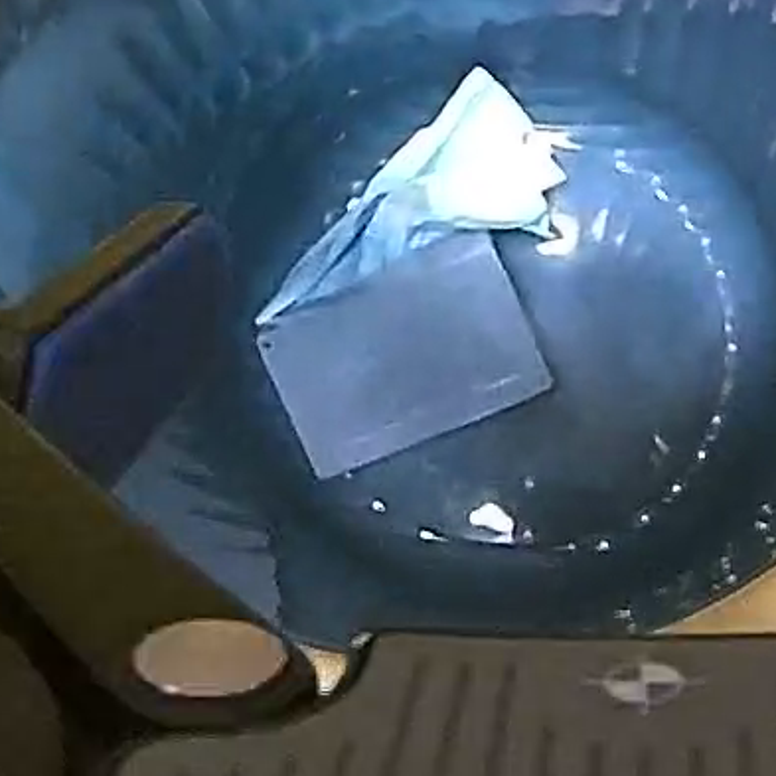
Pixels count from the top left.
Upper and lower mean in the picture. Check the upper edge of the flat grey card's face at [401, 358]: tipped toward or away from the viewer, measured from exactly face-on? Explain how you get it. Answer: Normal (right, down, forward): [-0.35, -0.14, -0.93]
Result: away from the viewer
